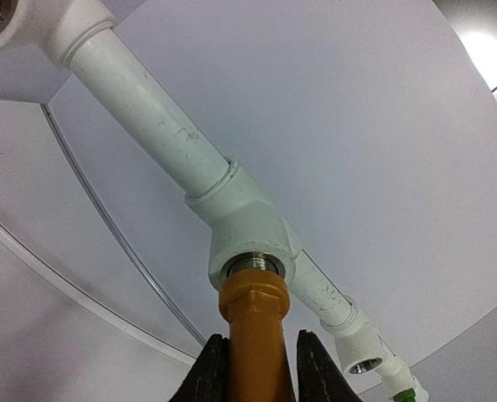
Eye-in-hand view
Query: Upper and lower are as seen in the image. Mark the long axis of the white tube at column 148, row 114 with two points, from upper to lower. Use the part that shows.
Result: column 84, row 42 and column 213, row 185
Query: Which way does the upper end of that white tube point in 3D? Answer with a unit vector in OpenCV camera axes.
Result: x=-0.59, y=-0.66, z=-0.46
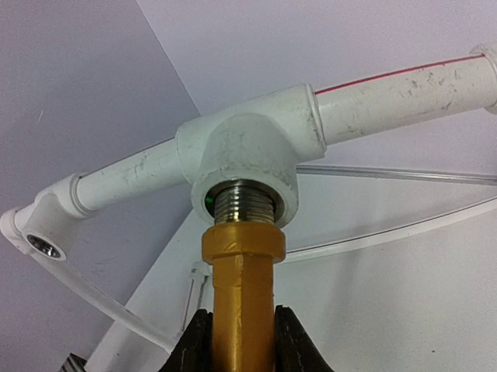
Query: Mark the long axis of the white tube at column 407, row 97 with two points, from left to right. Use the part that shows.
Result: column 320, row 122 and column 496, row 76
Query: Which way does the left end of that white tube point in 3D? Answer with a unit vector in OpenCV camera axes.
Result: x=-0.91, y=0.25, z=0.34
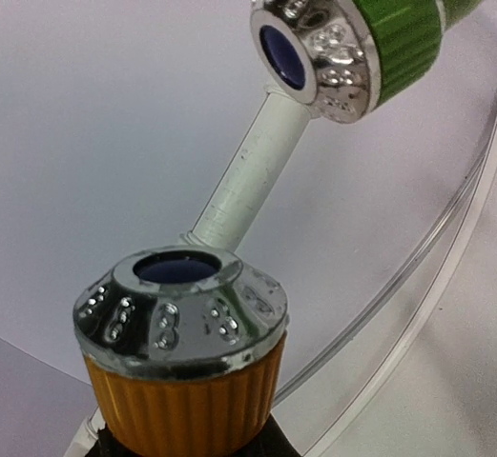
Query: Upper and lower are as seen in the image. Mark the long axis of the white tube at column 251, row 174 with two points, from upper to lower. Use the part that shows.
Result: column 293, row 93 and column 208, row 254
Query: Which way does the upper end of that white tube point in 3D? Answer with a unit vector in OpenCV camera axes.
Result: x=0.48, y=-0.86, z=-0.16
